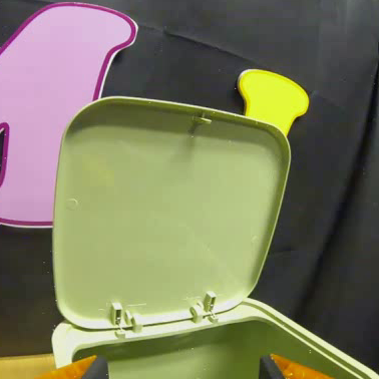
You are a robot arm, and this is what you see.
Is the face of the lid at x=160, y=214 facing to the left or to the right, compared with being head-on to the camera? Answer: Right
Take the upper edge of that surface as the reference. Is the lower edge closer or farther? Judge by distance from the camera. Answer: Farther
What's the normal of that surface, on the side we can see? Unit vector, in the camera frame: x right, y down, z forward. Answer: x=0.48, y=0.23, z=-0.84
